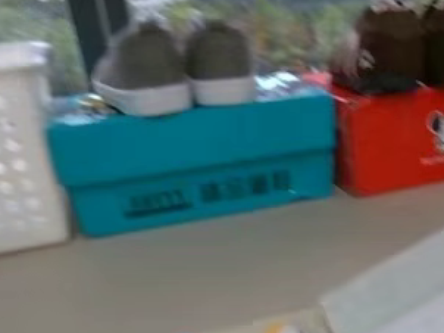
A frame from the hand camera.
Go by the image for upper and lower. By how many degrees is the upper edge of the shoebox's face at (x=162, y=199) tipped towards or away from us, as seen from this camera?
towards us by 28°
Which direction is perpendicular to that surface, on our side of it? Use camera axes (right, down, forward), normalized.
x=0.20, y=0.42, z=-0.89
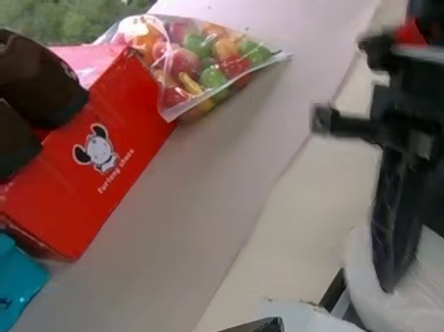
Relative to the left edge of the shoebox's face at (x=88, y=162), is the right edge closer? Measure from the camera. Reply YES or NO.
NO
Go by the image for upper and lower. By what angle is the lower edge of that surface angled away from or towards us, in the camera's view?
away from us by 2°
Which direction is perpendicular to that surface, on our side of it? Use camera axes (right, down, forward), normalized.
x=0.74, y=0.05, z=-0.67
